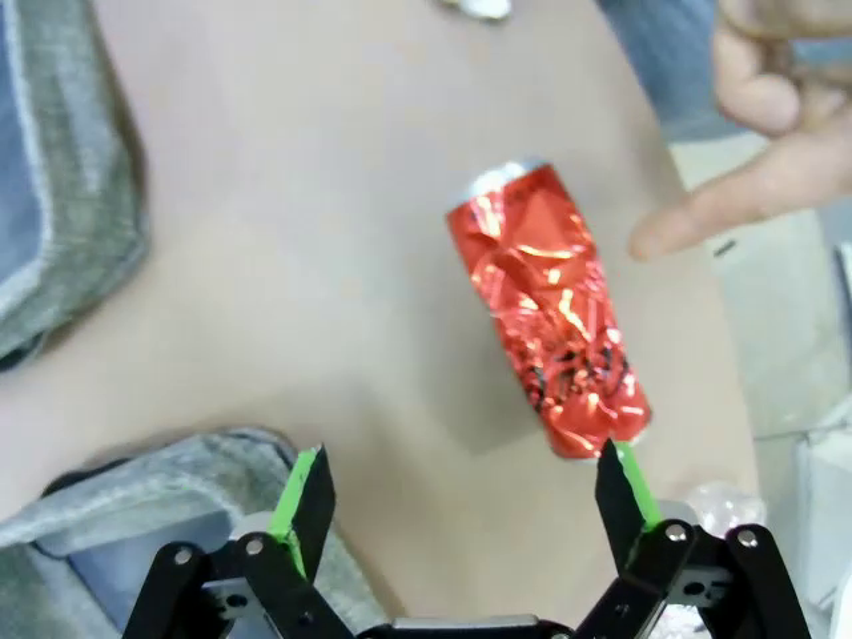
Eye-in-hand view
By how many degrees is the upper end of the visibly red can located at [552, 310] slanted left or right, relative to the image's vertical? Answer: Left by 22 degrees.
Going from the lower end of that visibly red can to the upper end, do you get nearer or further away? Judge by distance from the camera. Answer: Nearer.
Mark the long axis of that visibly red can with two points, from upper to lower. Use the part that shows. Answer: [492, 169] and [604, 453]
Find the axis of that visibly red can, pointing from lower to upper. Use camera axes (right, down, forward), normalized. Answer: x=-0.40, y=-0.91, z=-0.09
